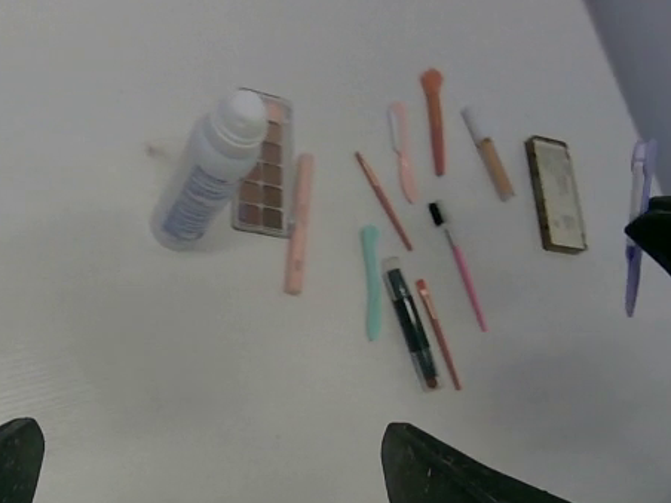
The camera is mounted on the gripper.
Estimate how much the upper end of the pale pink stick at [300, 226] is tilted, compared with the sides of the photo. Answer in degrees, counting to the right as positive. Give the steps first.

Ends: upper [308, 154]; lower [292, 294]
Result: 6

